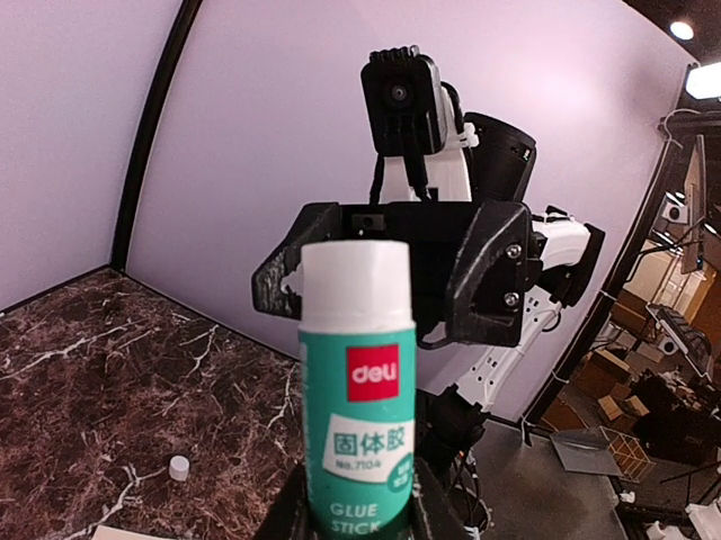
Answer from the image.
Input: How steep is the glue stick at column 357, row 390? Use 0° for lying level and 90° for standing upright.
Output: 61 deg
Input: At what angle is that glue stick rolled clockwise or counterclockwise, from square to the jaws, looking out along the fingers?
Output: 1 deg clockwise
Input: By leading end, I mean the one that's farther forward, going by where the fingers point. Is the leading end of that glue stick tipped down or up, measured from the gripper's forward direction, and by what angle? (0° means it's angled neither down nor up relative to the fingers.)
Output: 66 deg up
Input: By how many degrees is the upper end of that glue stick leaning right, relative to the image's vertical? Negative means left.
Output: 0
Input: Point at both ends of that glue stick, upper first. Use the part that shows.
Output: column 356, row 241 and column 357, row 539
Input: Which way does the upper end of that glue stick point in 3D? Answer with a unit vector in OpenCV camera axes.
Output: [0.00, -1.00, 0.00]
